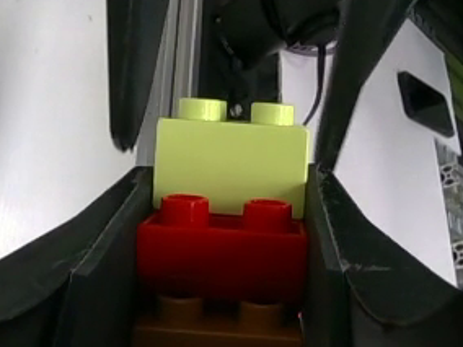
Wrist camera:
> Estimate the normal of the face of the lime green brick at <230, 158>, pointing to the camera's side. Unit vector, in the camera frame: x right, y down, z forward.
[-0.03, 0.03, -1.00]
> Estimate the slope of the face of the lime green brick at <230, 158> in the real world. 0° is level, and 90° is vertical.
55°
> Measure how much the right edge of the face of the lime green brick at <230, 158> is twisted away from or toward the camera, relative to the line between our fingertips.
1° toward the camera
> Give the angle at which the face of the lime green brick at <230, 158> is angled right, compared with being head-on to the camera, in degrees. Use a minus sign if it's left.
-2
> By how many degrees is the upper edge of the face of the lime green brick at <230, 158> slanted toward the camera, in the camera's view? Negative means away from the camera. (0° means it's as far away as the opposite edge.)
0
